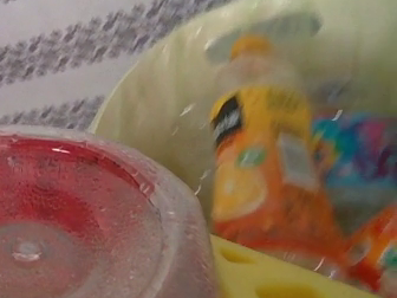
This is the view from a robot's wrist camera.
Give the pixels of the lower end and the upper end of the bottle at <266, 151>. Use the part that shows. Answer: <283, 277> and <250, 34>
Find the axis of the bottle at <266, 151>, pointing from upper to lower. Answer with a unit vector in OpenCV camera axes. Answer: x=-0.02, y=0.72, z=-0.69
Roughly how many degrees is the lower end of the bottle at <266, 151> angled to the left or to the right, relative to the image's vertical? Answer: Right by 8 deg.
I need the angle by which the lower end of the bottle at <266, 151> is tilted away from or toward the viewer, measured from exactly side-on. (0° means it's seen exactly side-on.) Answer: Toward by 46 deg.
